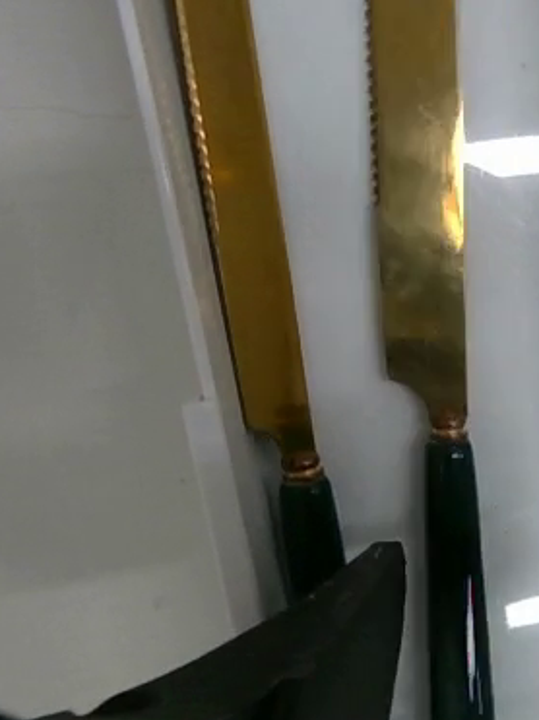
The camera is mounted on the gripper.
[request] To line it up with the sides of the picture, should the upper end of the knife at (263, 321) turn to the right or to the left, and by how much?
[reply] turn it right by 12 deg
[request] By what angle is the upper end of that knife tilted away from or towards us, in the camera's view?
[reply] towards by 8 deg
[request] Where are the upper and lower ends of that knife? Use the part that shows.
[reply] (194, 0) and (322, 592)
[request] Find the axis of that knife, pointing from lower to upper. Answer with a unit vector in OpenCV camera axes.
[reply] [-0.19, -0.97, -0.17]
